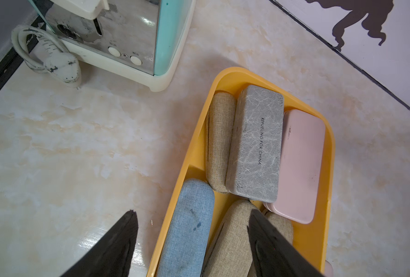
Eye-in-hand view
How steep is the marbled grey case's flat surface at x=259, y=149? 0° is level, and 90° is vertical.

6 degrees

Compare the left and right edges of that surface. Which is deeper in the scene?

Right

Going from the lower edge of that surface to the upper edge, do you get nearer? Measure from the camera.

Nope

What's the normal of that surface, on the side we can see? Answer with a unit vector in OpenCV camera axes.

[0.26, -0.18, -0.95]

